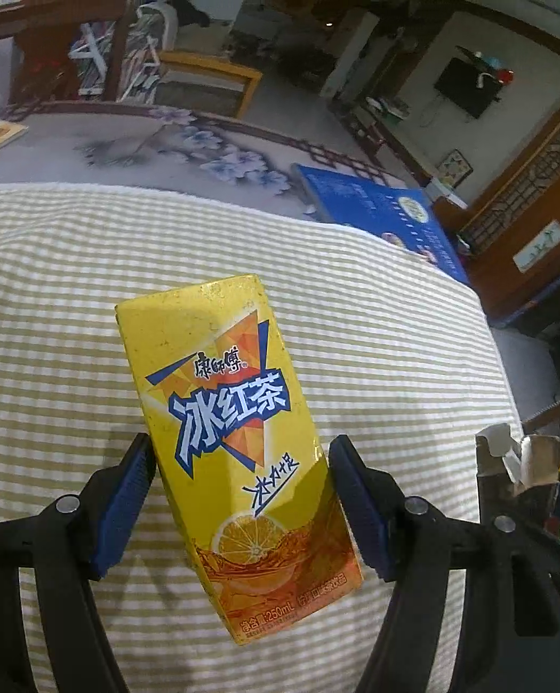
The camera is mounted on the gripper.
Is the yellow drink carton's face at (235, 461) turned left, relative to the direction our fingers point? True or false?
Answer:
false
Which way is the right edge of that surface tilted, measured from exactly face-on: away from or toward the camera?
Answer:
away from the camera
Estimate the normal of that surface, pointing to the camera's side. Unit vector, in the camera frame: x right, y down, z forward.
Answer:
x=0.36, y=-0.27, z=-0.89
